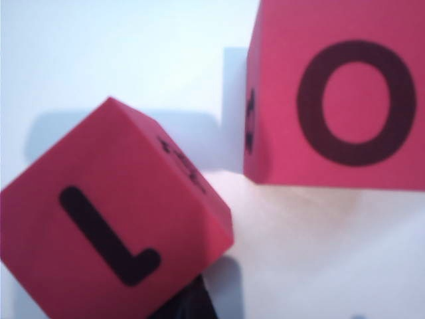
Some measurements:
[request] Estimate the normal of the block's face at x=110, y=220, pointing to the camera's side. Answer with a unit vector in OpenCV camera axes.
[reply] (-0.03, 0.02, -1.00)
